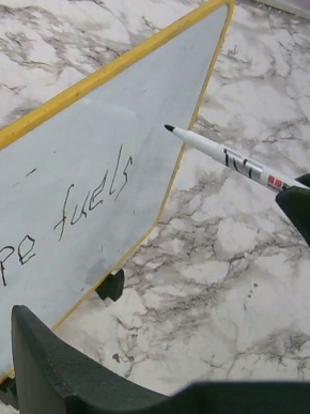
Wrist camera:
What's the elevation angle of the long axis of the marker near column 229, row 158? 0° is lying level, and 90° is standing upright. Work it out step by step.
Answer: Ends: left column 165, row 125; right column 302, row 194
Axis, right to left (right, down, forward): (-0.81, -0.55, 0.20)
Up: (0.68, -0.33, -0.65)
Result: 30°
